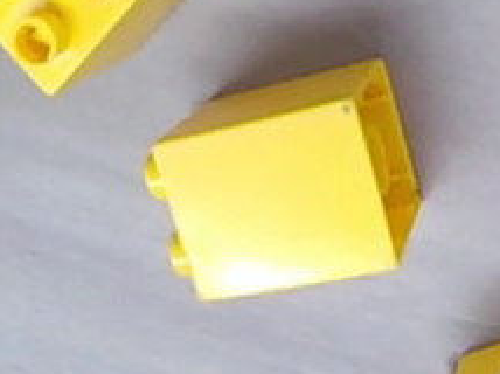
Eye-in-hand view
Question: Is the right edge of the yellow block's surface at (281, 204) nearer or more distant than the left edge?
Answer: Nearer.

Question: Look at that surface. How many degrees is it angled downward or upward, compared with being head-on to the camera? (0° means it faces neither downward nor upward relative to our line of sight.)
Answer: Down by 21 deg.

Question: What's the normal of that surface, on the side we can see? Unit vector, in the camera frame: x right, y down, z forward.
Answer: (-0.27, 0.33, -0.90)

